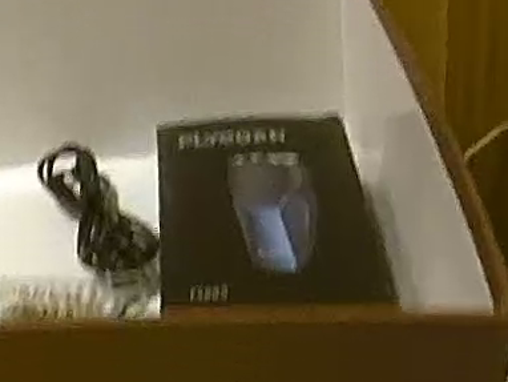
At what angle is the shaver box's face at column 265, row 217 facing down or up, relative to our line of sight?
52 degrees up
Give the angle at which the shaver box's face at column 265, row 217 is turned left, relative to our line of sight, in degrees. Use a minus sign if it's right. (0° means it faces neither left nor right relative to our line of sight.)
3
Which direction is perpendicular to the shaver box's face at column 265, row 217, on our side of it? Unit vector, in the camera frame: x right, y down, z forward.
x=-0.04, y=-0.81, z=-0.59
